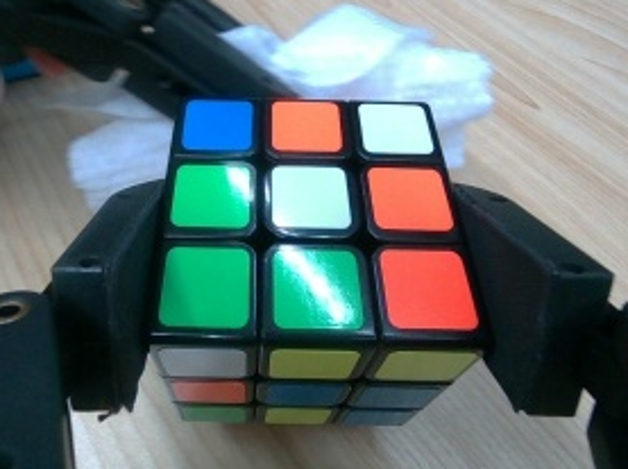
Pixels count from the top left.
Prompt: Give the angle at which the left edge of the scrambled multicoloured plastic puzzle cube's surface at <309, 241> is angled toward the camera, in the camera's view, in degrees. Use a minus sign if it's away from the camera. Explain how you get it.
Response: Normal (right, down, forward): [0.10, -0.52, -0.85]
Result: 6

